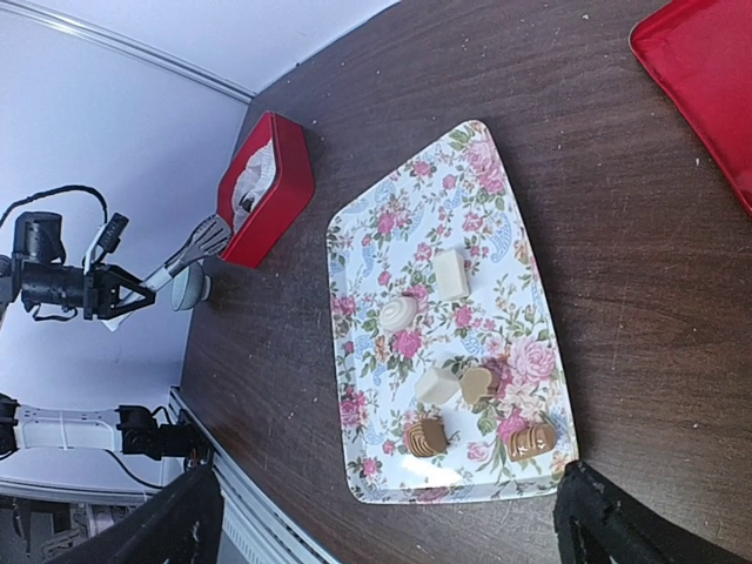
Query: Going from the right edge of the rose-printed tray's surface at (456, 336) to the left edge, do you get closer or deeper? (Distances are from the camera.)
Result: deeper
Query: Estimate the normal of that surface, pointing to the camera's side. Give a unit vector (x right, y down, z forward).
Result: (-0.72, -0.21, -0.66)
